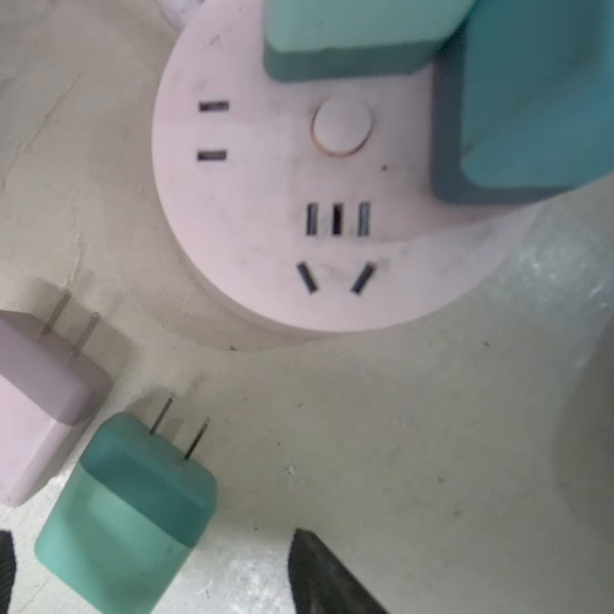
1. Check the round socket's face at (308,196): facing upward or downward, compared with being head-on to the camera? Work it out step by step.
Normal (right, down, forward): x=0.21, y=-0.08, z=-0.98
Result: up
